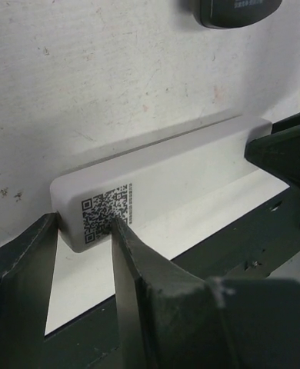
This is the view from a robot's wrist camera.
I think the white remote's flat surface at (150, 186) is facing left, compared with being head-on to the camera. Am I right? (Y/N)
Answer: N
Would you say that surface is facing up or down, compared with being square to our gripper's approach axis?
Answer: up
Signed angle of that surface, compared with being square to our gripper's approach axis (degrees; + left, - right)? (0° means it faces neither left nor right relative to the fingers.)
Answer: -33
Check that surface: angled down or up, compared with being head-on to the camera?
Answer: down
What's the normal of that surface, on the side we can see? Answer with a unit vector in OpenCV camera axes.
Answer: [0.63, 0.41, -0.66]
